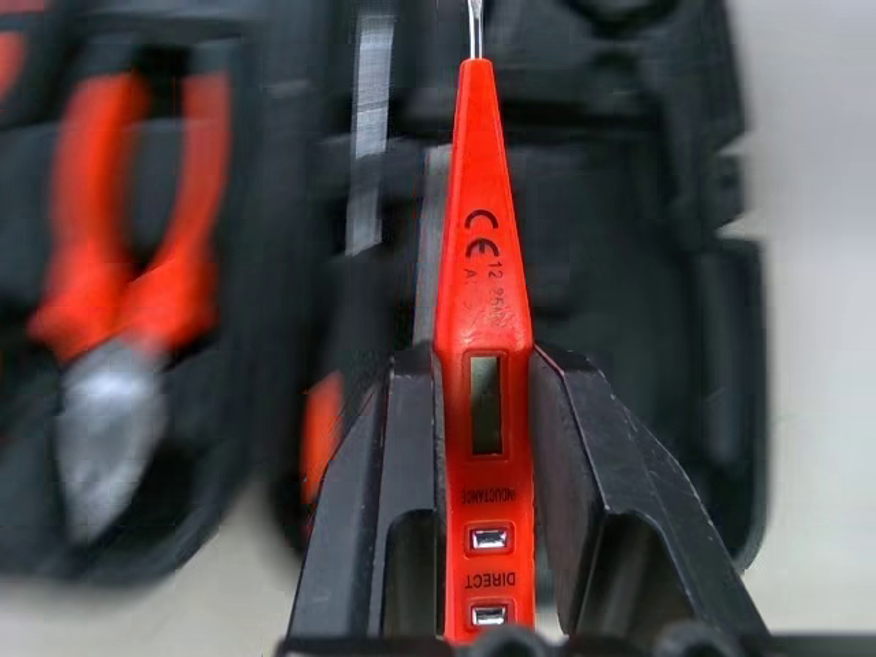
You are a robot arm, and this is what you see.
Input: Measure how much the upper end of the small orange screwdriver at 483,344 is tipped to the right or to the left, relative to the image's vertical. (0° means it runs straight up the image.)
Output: left by 2°
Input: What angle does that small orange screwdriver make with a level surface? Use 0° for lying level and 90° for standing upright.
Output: 7°
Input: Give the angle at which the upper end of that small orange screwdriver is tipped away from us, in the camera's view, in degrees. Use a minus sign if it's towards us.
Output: 3
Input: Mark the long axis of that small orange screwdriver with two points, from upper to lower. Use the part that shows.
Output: 474,56 and 491,640
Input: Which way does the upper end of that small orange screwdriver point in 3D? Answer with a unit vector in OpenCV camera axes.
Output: x=-0.02, y=-1.00, z=0.08
